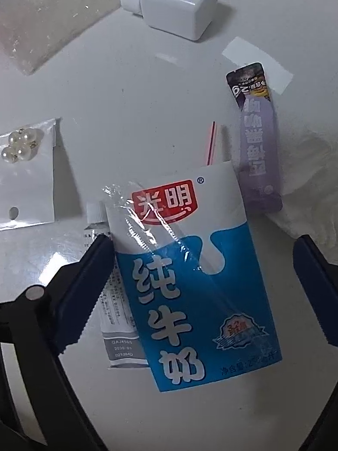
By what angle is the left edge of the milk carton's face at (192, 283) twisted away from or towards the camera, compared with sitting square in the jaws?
5° towards the camera.

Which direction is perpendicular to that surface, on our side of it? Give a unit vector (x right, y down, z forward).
(-0.05, -0.06, -1.00)

